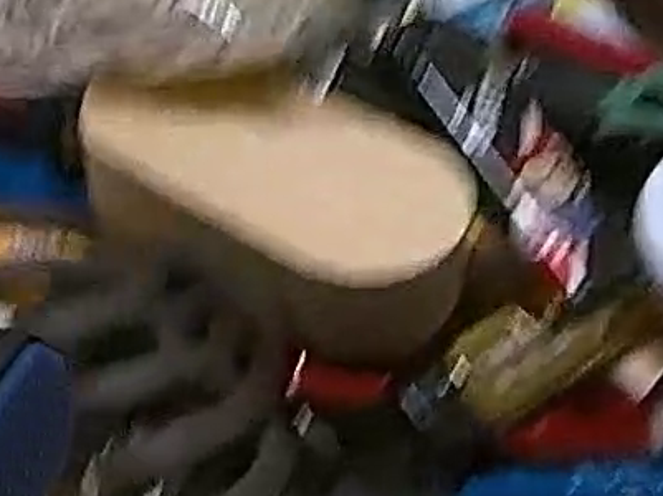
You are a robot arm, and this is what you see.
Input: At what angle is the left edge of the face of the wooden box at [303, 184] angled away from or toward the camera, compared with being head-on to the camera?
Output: Toward the camera by 1°.
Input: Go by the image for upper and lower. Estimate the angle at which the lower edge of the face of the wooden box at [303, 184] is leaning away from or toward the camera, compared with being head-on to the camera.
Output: Toward the camera by 46°.
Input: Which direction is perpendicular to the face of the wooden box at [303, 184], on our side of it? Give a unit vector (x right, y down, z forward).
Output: [0.03, -0.67, -0.74]
